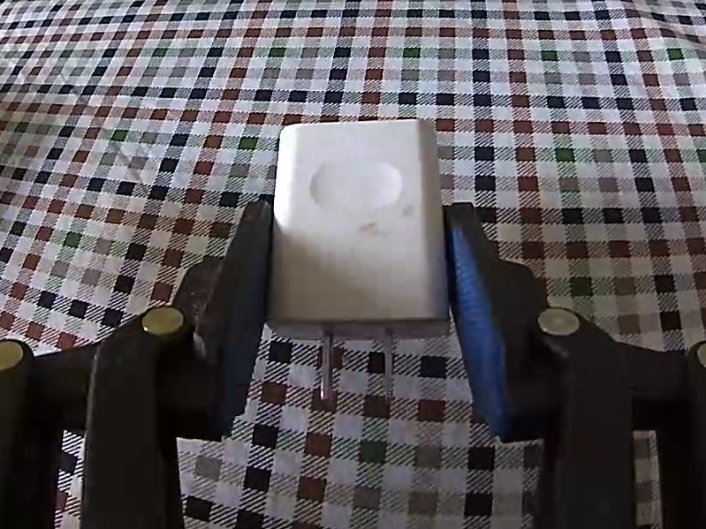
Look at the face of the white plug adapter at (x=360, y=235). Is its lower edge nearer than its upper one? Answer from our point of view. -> Yes
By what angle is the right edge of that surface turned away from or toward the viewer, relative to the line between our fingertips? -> 6° toward
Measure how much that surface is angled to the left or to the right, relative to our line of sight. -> 6° left
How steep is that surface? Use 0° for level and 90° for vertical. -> 9°
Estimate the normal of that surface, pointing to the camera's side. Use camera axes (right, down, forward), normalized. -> [-0.11, -0.29, -0.95]
